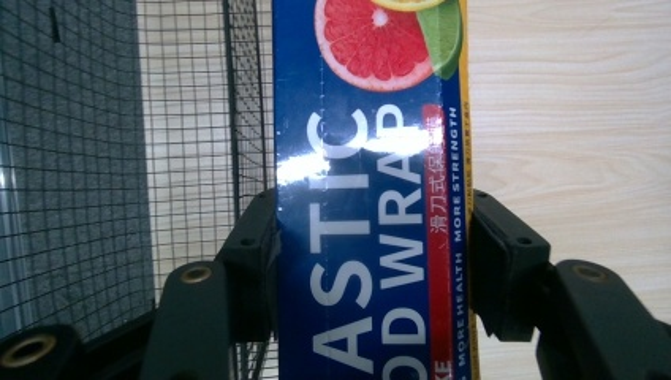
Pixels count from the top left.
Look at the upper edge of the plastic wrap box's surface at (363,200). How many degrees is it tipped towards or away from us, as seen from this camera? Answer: 2 degrees away from us
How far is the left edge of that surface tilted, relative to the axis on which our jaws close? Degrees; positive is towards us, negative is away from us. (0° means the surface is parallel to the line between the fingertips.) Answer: -2
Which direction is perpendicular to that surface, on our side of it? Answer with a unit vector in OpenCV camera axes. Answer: x=-0.04, y=-0.06, z=-1.00
